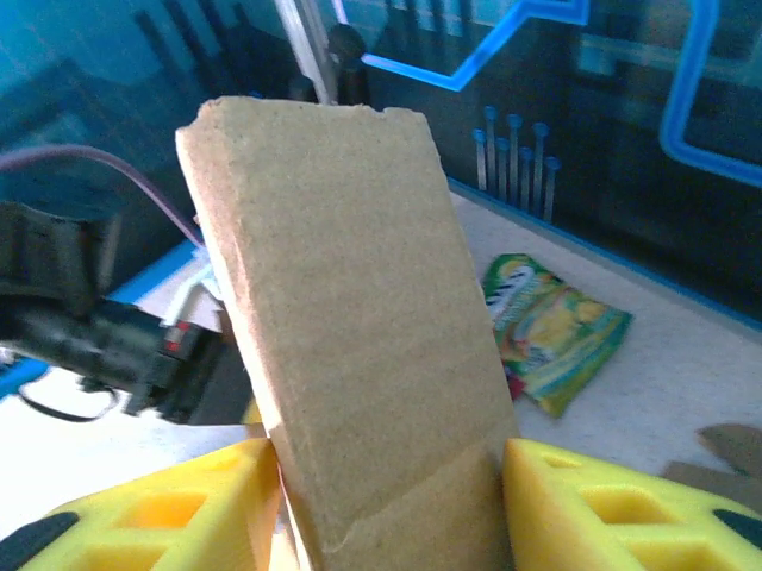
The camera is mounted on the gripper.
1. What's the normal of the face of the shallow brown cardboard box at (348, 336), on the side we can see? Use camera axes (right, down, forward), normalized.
[0.61, -0.19, -0.77]
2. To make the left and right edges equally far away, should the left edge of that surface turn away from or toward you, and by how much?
turn it 34 degrees away from me
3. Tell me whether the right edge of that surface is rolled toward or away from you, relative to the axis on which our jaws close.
away
